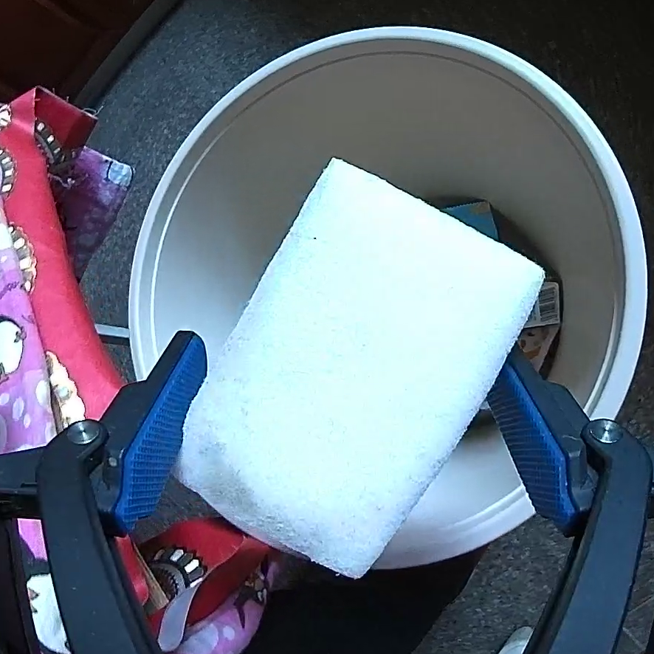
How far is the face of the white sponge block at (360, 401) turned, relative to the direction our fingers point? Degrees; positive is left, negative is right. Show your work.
Normal (right, down, forward): [-0.07, 0.01, -1.00]
Fingers: [0.02, -0.47, 0.88]
Result: 4
